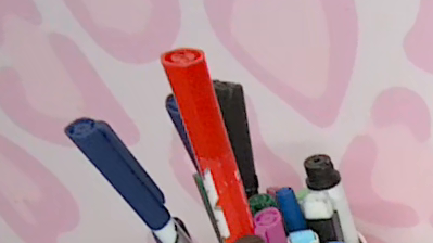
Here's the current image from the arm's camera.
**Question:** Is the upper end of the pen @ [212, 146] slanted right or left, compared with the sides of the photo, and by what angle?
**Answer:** 20 degrees left.

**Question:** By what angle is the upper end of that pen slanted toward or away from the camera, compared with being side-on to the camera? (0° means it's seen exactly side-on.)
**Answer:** 17 degrees toward.

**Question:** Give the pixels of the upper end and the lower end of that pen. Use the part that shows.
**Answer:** [177, 48] and [244, 233]

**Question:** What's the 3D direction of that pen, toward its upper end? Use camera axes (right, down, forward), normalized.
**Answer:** x=-0.26, y=-0.92, z=-0.28

